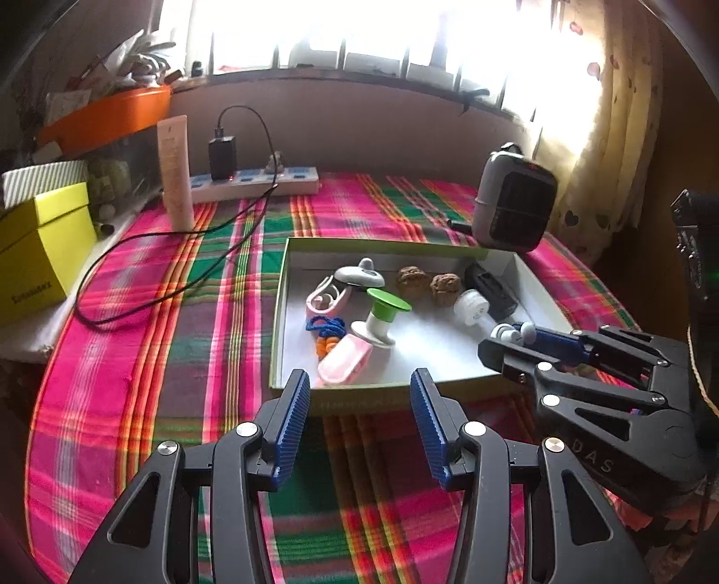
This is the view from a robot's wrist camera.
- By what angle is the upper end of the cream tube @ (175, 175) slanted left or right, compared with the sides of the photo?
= 6 deg left
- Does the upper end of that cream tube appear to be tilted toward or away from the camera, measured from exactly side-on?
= toward the camera
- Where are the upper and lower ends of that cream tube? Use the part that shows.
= (171, 117) and (184, 232)
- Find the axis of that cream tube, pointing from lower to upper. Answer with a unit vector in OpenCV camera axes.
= x=0.09, y=-0.81, z=-0.58
